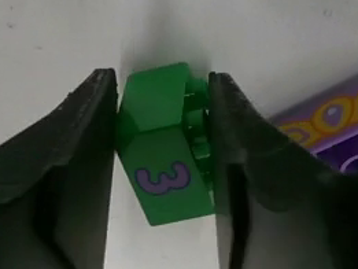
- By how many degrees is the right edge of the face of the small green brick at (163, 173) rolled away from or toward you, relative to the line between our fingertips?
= 4 degrees toward me
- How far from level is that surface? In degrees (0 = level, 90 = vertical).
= 3 degrees
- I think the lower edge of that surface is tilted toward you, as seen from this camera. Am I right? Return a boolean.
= False
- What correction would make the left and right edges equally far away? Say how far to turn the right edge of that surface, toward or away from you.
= Turn it 8 degrees away from me
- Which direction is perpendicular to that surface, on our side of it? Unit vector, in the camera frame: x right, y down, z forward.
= (-0.08, 0.65, -0.76)
